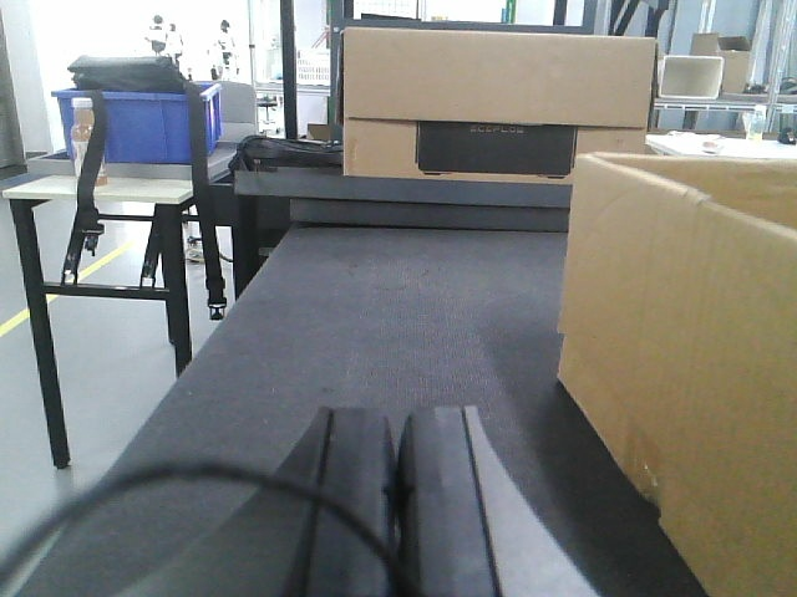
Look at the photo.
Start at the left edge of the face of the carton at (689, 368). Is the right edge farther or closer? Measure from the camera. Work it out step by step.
Normal (right, down, forward): [-1.00, 0.03, -0.05]
Result: closer
